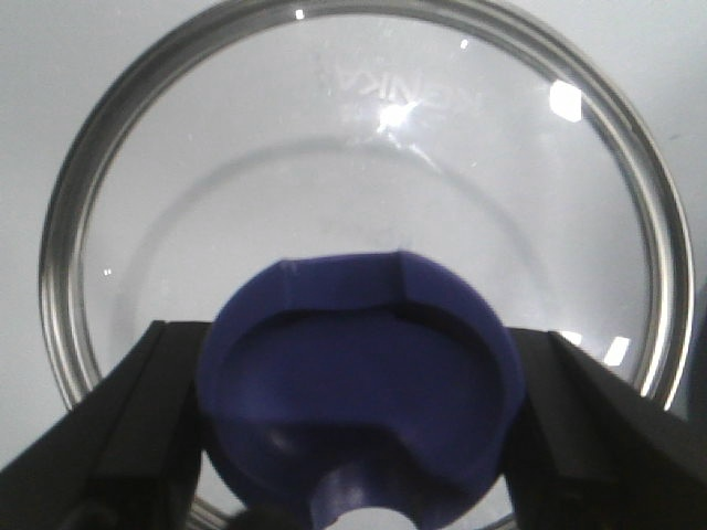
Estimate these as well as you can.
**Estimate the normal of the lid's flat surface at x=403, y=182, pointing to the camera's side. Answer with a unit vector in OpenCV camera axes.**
x=0.01, y=0.19, z=-0.98

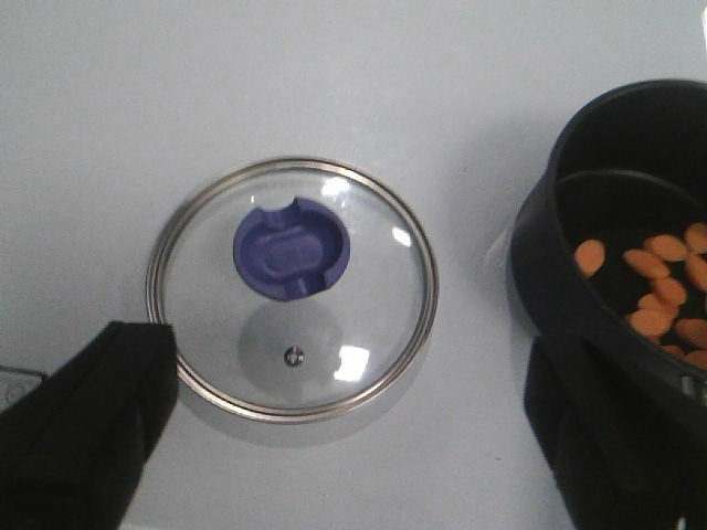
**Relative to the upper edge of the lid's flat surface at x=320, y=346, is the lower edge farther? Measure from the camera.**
no

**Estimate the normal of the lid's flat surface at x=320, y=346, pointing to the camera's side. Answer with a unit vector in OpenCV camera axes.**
x=0.05, y=-0.36, z=-0.93

